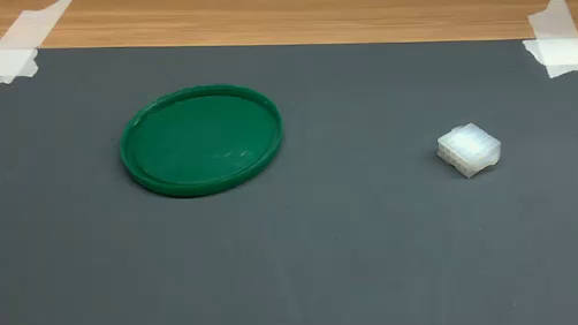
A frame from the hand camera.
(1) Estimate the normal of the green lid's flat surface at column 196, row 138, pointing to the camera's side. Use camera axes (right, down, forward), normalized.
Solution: x=-0.09, y=-0.75, z=-0.65
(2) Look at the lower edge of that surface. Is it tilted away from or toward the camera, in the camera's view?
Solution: Toward
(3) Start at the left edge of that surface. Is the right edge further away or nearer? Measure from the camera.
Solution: Nearer
